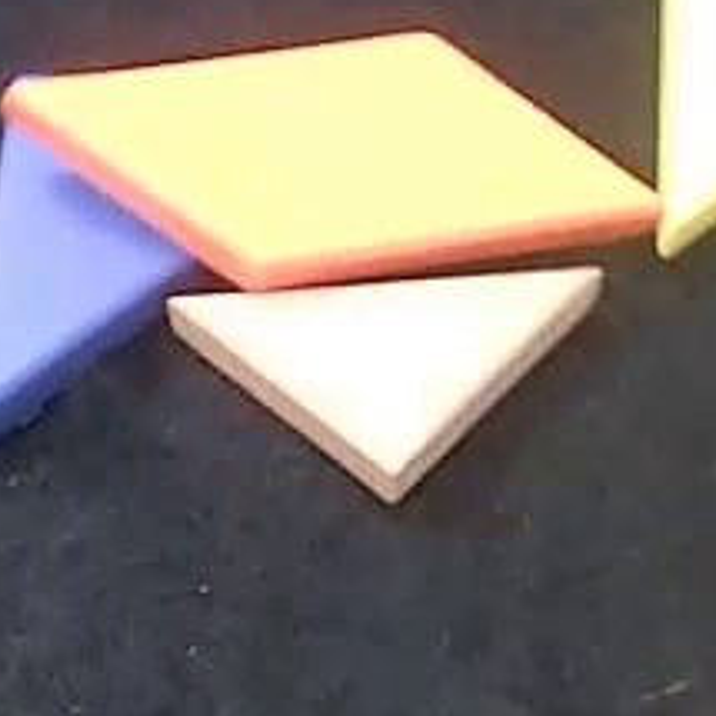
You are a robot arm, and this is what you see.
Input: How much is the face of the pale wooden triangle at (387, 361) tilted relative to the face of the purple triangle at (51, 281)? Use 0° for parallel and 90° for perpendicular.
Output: 2°
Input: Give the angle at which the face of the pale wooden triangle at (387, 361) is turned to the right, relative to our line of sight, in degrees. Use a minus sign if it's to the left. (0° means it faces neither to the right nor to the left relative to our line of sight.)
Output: 2
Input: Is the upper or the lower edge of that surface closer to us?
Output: The lower edge
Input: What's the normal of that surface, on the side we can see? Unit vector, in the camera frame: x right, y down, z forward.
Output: [0.01, -0.45, -0.89]
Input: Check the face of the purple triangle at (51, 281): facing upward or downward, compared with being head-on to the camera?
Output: Upward
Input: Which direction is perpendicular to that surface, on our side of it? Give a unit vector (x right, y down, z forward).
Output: [-0.01, -0.42, -0.91]
